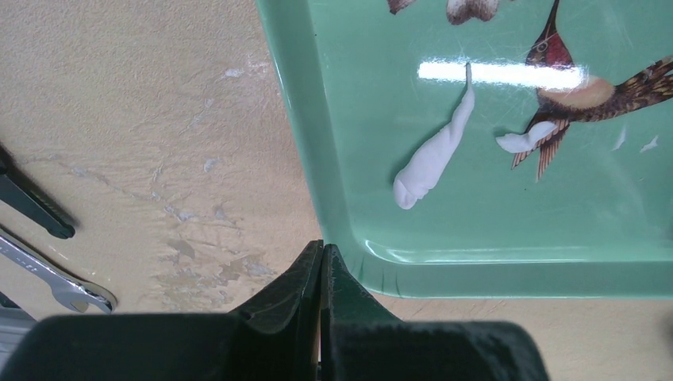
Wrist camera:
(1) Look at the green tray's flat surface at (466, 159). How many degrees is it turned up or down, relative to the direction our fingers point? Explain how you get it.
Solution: Normal (right, down, forward): [-0.11, 0.66, -0.74]
Fingers: [0.01, -0.74, 0.67]
Result: Up by 6°.
